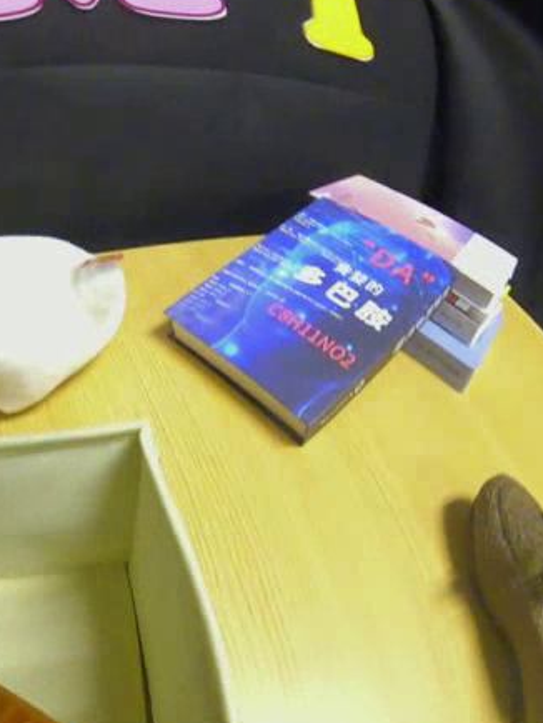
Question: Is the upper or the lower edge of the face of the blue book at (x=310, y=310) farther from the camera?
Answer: upper

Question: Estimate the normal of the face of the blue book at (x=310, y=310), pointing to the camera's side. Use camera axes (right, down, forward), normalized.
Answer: [0.05, -0.58, -0.81]

